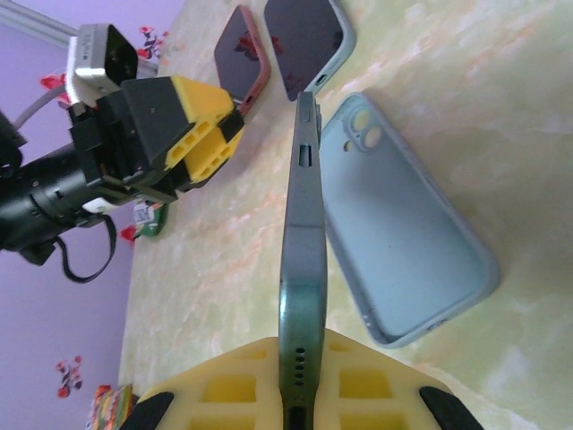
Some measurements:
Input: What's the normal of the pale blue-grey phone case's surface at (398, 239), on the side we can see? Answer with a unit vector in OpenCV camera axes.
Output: x=-0.79, y=-0.18, z=-0.58
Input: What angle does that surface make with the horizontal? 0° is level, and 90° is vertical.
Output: 0 degrees
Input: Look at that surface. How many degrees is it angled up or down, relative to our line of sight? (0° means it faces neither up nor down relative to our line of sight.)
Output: 10 degrees up
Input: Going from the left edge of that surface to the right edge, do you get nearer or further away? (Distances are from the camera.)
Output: Nearer
